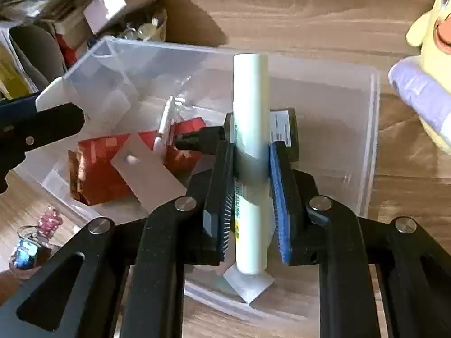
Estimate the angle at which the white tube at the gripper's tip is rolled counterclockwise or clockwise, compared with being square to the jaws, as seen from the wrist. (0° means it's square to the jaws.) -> 0°.
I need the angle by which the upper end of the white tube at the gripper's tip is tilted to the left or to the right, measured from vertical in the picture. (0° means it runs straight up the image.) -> 0°.
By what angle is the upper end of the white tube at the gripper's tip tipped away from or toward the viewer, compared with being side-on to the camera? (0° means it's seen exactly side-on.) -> 11° toward.
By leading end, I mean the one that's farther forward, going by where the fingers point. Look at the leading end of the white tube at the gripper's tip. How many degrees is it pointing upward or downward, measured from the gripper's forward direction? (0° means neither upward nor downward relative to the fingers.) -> 68° up.
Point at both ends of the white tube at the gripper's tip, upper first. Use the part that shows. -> 251,53 and 252,274
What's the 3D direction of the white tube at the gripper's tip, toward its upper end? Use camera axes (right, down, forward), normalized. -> [-0.01, -0.98, -0.18]
